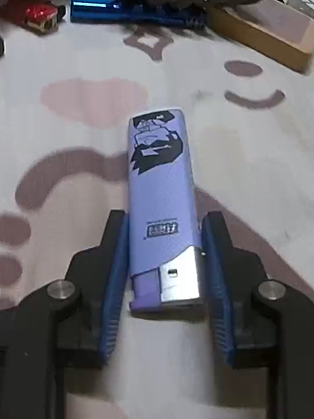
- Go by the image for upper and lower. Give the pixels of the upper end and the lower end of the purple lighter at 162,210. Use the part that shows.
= 154,110 and 171,309
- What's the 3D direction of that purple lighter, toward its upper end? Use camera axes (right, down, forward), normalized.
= [-0.06, -0.88, 0.47]
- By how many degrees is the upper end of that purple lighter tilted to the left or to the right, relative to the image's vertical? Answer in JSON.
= {"direction": "left", "degrees": 5}
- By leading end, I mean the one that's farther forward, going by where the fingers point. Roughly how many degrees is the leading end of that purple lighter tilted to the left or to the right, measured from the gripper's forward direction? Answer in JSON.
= {"direction": "left", "degrees": 5}
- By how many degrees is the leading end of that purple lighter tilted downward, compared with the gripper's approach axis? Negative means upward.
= -34
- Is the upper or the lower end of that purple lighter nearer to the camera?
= the lower end
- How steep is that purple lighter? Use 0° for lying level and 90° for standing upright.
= 0 degrees
